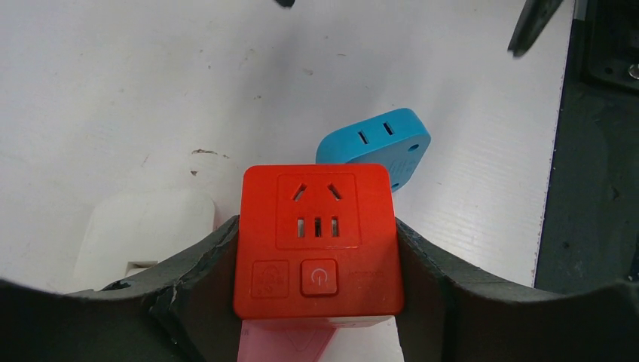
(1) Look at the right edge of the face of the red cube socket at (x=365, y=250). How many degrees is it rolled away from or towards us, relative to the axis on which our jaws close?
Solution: 2 degrees away from us
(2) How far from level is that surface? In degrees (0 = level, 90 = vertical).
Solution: 9 degrees
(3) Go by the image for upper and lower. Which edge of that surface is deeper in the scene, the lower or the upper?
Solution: the upper edge
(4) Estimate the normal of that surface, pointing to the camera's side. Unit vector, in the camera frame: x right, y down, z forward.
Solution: (0.02, -0.47, -0.88)
